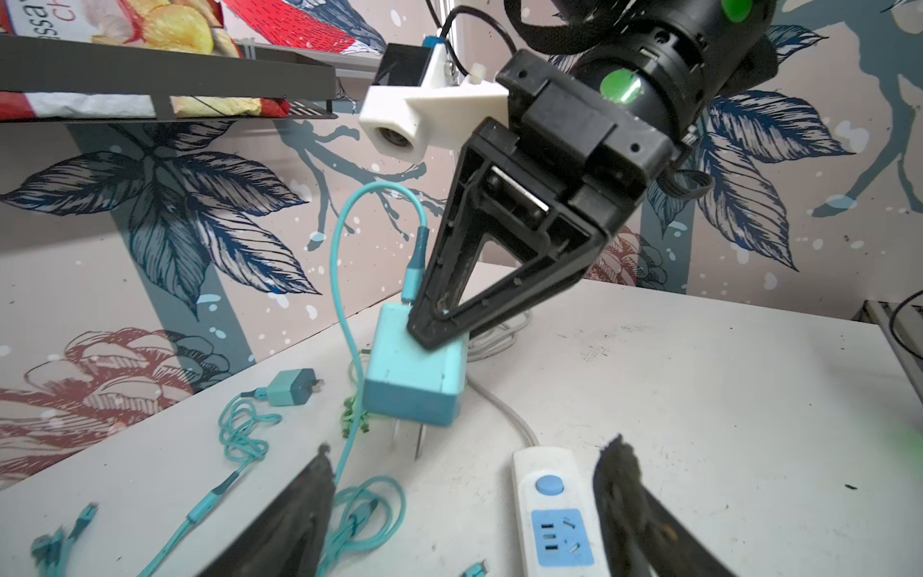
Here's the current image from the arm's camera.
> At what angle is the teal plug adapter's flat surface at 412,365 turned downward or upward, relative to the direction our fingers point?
43° up.
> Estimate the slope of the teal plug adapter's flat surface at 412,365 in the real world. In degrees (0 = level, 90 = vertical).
52°.
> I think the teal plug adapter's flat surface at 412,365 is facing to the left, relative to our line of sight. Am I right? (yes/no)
Yes.
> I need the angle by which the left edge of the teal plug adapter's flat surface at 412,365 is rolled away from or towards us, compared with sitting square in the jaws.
7° away.
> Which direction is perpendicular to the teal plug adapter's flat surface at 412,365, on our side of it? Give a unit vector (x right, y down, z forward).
[-0.10, -0.26, -0.96]
